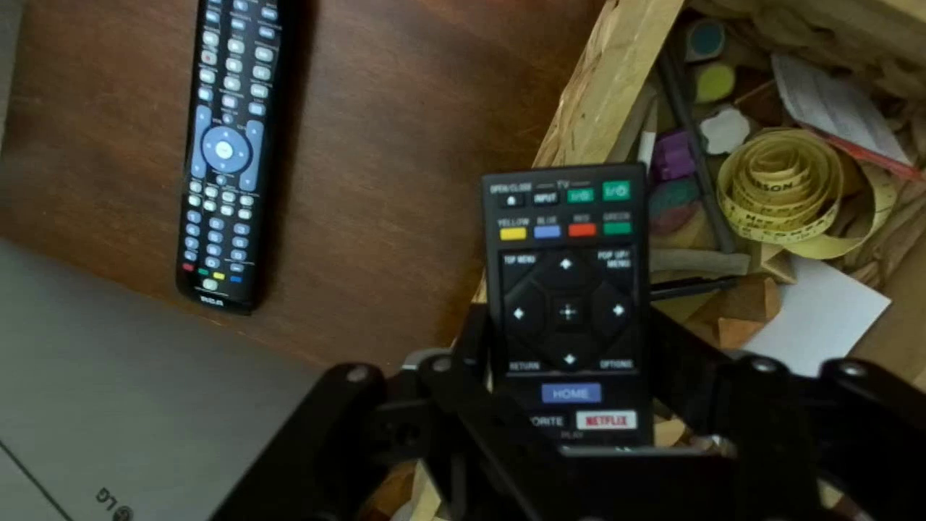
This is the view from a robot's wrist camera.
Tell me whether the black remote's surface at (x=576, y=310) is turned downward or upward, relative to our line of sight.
down
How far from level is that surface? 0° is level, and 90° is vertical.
18 degrees
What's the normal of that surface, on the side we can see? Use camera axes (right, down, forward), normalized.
x=-0.14, y=0.07, z=-0.99
